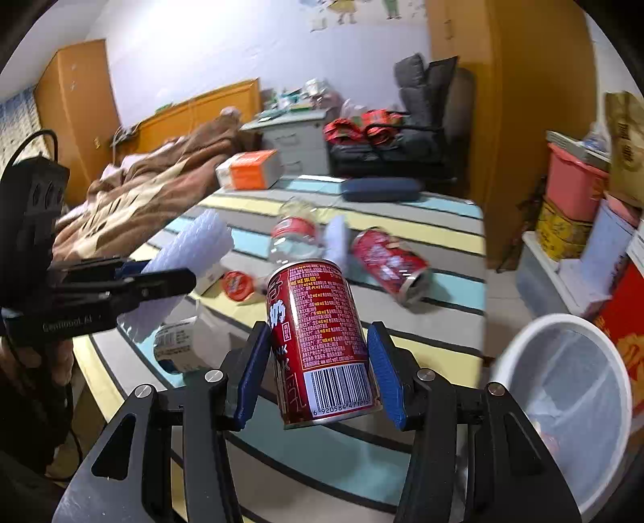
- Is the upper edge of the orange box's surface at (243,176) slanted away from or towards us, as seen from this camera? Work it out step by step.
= Normal (right, down, forward): [-0.30, 0.63, -0.72]
Result: Towards us
